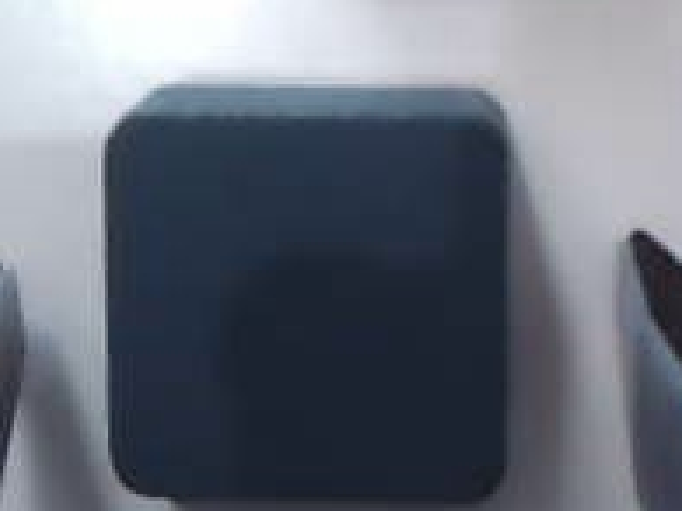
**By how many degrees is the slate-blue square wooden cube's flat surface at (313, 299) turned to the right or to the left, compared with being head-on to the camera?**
7 deg left

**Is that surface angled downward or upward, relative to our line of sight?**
down

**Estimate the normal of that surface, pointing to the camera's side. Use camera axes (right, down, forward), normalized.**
[-0.10, 0.27, -0.96]

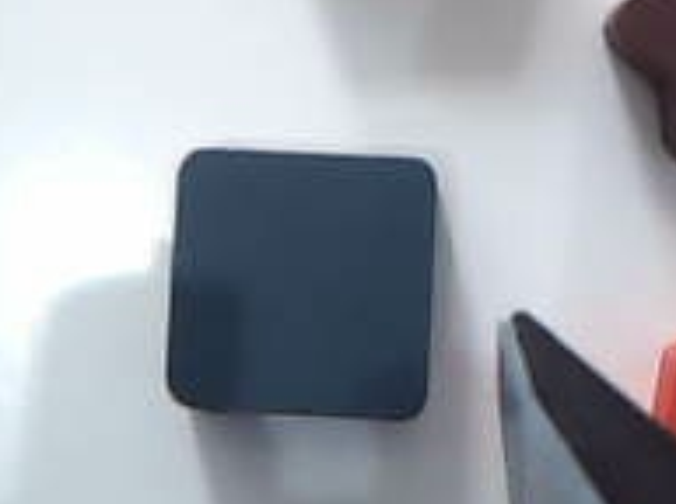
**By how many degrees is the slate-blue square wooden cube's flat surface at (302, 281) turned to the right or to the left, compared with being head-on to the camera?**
5 deg left

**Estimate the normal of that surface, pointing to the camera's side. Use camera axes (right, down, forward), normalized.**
[-0.06, 0.06, -1.00]

